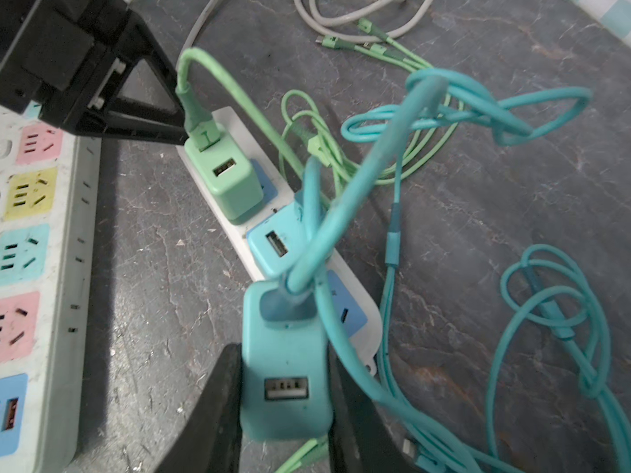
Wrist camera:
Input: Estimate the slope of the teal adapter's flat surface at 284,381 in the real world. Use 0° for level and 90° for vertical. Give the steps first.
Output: Normal (right, down, forward): x=0.09, y=-0.21, z=-0.97
Up: x=0.03, y=-0.30, z=-0.95
Result: 6°
